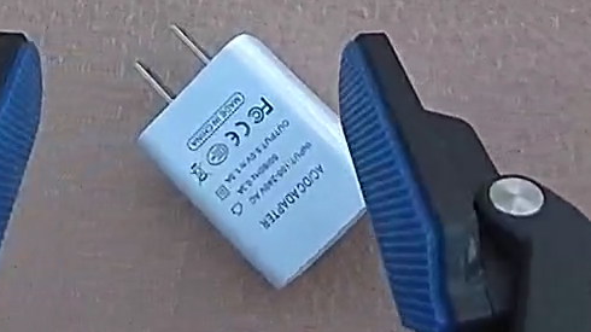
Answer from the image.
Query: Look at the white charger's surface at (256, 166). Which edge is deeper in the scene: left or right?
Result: The left edge.
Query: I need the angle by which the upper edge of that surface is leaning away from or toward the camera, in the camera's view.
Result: 1 deg toward the camera.
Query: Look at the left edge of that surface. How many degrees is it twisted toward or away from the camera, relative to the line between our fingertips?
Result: 21 deg away from the camera.
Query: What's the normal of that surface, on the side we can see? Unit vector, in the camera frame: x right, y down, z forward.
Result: x=-0.22, y=0.01, z=-0.98
